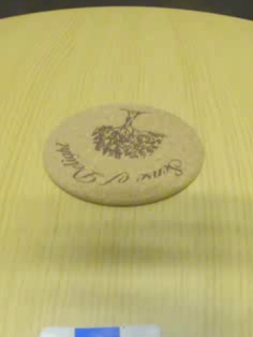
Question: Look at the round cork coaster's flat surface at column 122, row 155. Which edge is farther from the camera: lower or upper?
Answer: upper

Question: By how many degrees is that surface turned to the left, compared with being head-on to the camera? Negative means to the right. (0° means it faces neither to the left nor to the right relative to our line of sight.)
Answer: 1

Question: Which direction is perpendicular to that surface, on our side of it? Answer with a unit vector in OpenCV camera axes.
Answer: [0.00, -0.71, -0.71]

